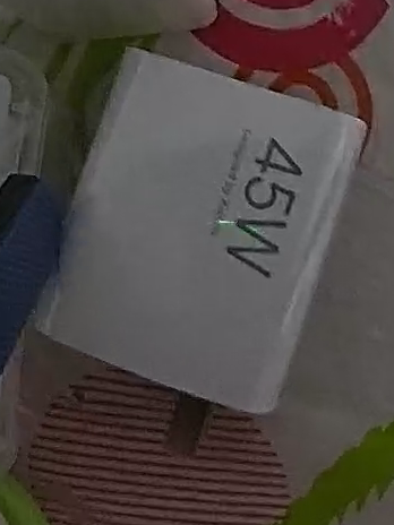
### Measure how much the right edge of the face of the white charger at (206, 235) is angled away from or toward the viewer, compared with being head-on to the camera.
Toward by 7°

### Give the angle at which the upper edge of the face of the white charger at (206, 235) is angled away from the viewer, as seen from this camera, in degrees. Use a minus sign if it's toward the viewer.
-3

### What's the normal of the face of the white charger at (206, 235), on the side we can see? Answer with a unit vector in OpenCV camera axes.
x=-0.14, y=0.09, z=-0.99

